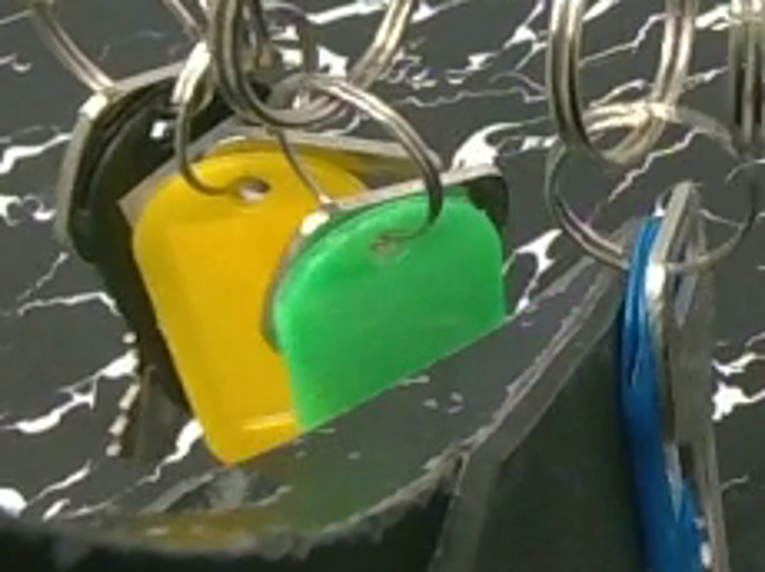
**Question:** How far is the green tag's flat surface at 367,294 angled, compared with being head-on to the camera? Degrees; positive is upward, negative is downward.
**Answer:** -33

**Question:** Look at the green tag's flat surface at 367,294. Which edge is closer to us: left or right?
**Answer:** Left.

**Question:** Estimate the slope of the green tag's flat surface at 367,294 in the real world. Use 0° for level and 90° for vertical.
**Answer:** 77°.

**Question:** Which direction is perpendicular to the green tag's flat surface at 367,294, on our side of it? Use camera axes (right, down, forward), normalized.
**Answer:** (0.20, 0.53, -0.83)

